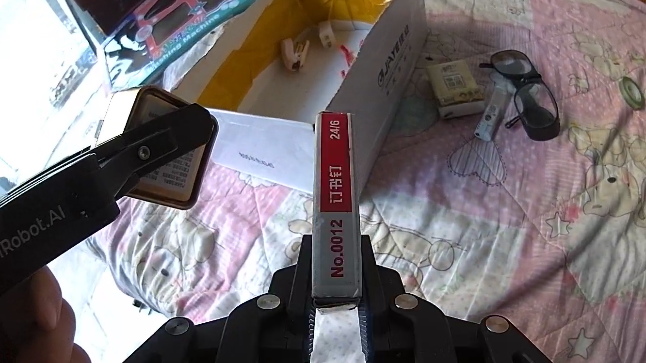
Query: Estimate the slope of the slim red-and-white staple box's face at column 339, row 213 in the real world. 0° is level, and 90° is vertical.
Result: 21 deg.
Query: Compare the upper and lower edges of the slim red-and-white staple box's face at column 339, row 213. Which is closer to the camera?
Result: Lower.
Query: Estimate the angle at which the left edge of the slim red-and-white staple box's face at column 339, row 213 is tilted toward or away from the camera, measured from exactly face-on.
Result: 5 deg toward.
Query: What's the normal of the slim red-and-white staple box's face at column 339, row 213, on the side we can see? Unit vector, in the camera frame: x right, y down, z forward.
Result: (0.04, -0.46, -0.89)
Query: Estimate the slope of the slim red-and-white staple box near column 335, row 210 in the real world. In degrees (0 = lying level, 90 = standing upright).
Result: 4 deg.
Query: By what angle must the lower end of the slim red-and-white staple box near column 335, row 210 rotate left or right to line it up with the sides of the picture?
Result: Turn it 1 deg left.
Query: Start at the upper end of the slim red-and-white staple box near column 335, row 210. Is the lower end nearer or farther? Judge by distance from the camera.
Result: Nearer.
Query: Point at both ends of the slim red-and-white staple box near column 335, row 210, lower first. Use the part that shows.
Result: column 338, row 307 and column 333, row 111
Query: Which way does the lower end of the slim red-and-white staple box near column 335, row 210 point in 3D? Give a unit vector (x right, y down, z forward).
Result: (0.00, 0.89, -0.46)
